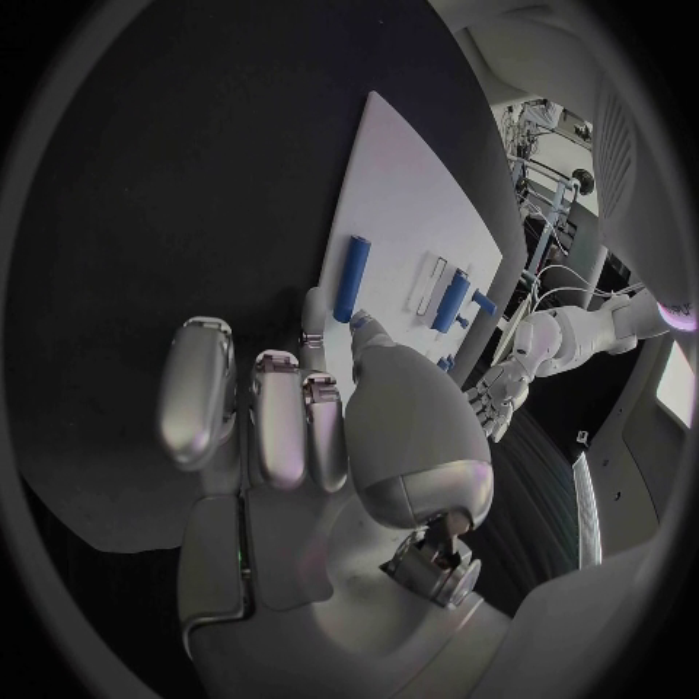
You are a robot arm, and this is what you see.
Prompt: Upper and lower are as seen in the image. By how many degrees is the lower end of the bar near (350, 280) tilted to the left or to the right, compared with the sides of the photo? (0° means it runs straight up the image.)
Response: left by 15 deg

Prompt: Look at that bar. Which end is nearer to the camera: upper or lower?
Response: upper

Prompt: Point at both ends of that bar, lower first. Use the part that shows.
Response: (339, 322) and (361, 237)

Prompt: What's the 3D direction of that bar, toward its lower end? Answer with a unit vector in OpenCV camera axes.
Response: x=-0.30, y=0.79, z=0.53

